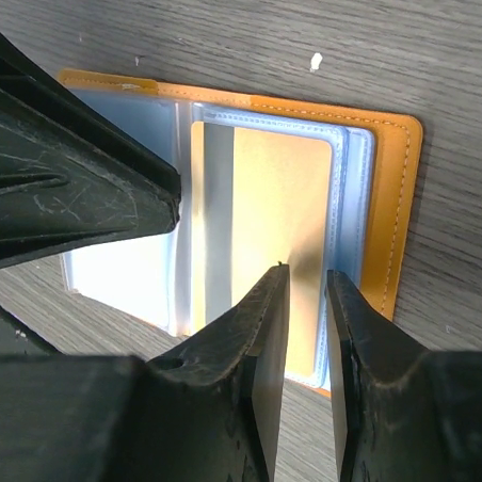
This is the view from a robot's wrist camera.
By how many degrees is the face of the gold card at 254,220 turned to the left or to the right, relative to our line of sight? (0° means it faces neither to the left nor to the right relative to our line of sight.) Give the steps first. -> Normal (right, down, forward): [-0.56, 0.28, -0.78]
Result: Left by 33 degrees
